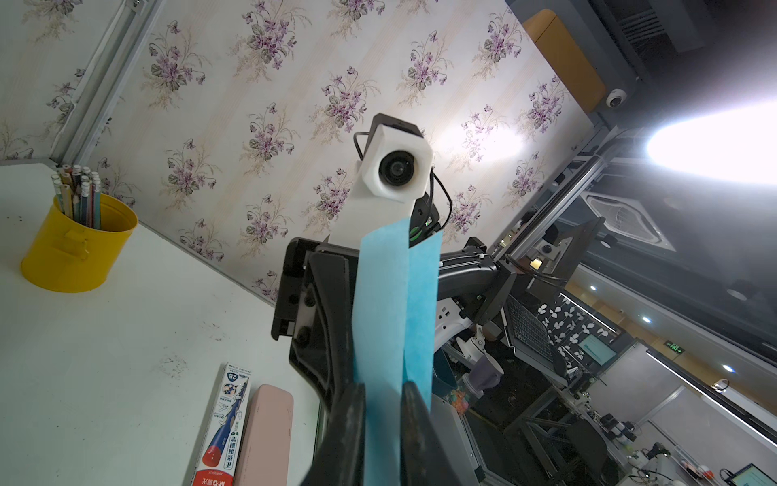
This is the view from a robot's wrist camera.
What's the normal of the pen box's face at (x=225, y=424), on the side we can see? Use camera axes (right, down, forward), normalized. (0.60, -0.78, -0.18)
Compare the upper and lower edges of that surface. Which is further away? the upper edge
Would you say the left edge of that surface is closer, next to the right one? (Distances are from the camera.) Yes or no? yes
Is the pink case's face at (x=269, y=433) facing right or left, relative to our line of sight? right
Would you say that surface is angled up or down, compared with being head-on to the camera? up
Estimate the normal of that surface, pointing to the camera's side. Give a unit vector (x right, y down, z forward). (0.62, -0.76, -0.18)
